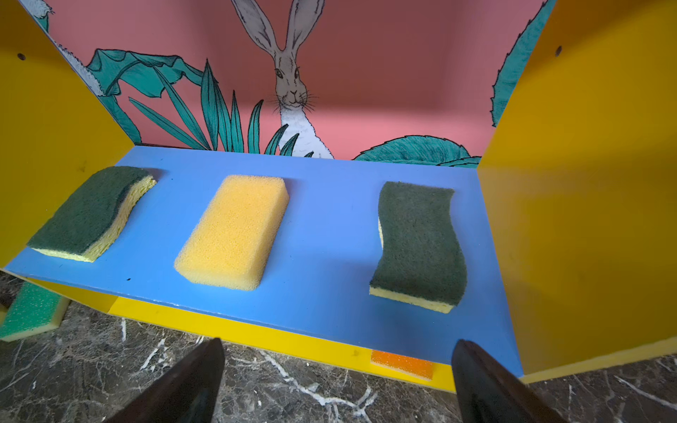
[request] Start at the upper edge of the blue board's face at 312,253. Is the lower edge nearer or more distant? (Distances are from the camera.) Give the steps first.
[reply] Normal (right, down, forward): [-0.07, -0.63, -0.77]
Result: Nearer
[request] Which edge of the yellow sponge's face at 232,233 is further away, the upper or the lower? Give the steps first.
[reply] Normal (right, down, forward): [-0.06, -0.63, -0.77]
Result: Upper
